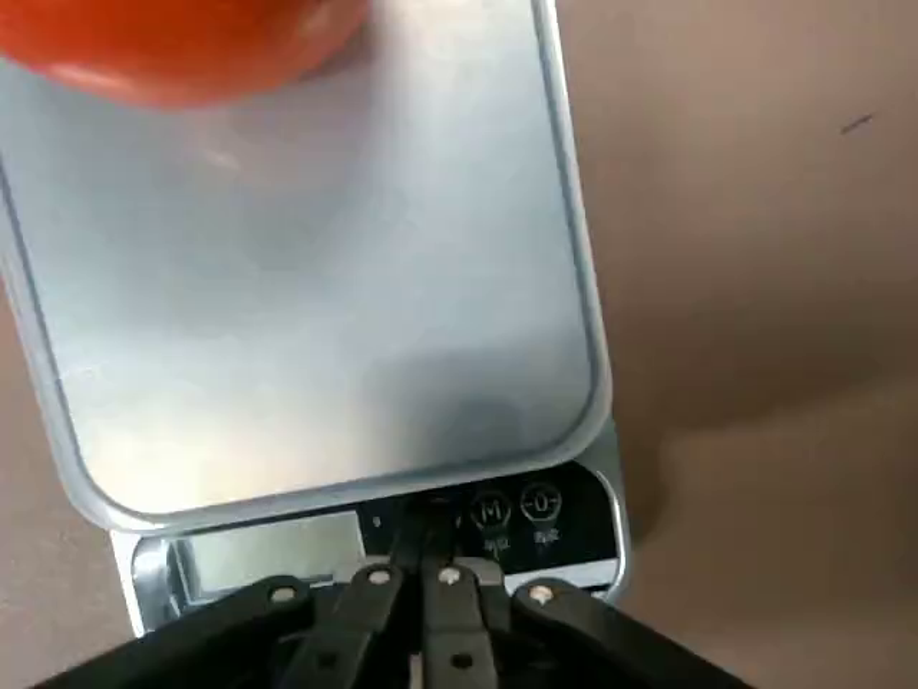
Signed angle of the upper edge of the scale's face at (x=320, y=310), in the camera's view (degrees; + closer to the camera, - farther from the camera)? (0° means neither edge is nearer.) 1
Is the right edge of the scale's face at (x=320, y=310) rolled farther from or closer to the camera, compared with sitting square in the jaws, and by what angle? Farther by 2°.
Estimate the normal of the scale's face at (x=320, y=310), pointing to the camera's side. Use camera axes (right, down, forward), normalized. x=0.01, y=0.07, z=-1.00
